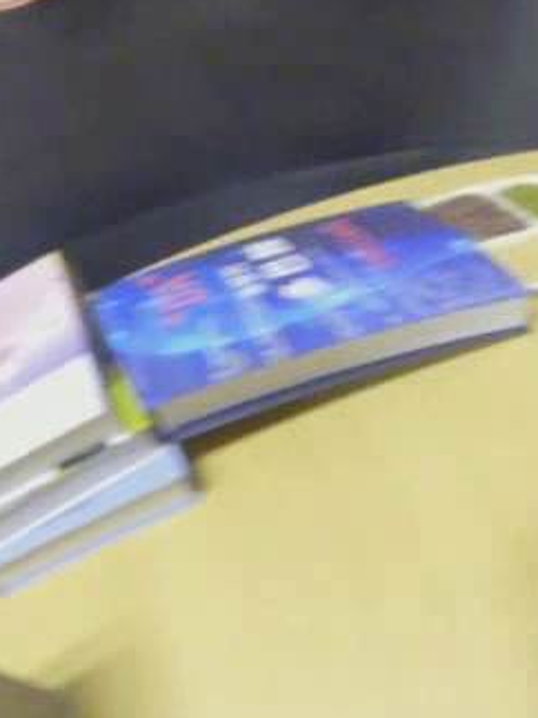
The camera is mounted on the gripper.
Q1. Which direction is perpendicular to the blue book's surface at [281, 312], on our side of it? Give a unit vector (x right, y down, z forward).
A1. [-0.24, -0.73, -0.64]

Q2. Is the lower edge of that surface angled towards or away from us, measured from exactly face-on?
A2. Towards.

